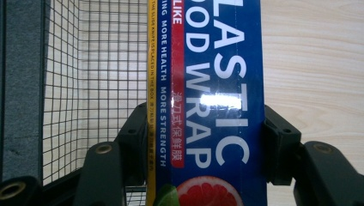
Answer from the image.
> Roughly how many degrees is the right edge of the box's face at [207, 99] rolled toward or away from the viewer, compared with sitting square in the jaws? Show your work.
Normal (right, down, forward): [0.12, -0.12, -0.99]
Line between the fingertips: [1.00, 0.00, 0.00]
Result: Away by 7 deg
